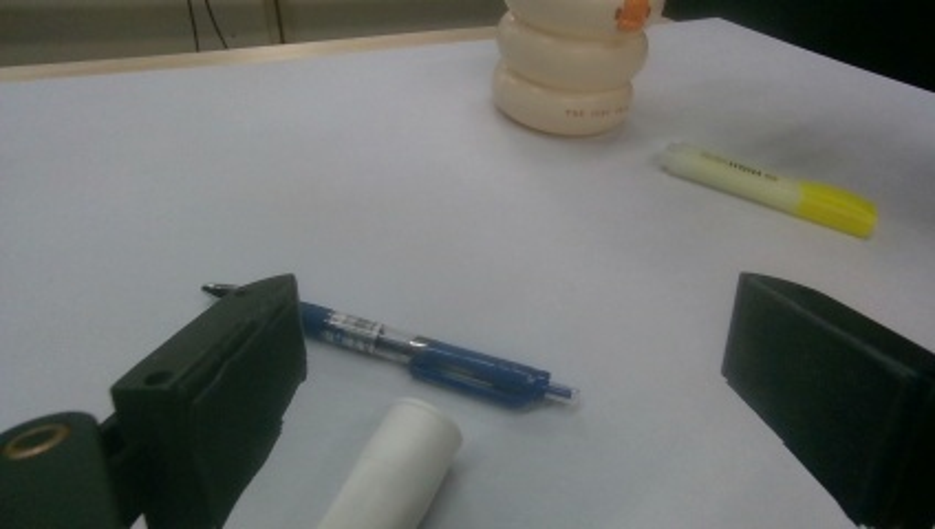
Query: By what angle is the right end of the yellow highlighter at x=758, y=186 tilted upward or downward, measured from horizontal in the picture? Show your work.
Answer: Ends: right x=877, y=221; left x=659, y=156
Result: 17 deg downward.
